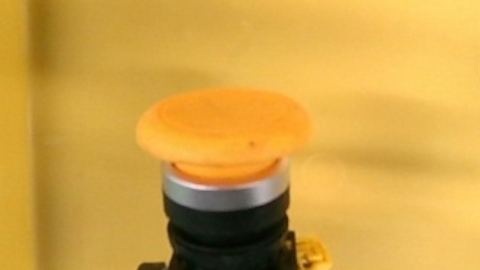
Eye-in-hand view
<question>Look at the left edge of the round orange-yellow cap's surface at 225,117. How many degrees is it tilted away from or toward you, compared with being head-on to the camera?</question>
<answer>3° away from me</answer>
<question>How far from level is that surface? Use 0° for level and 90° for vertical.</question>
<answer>86°</answer>
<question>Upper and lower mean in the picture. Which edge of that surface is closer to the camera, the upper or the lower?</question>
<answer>the lower edge</answer>
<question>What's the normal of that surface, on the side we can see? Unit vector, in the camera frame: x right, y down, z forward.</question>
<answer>[-0.01, -0.88, -0.47]</answer>
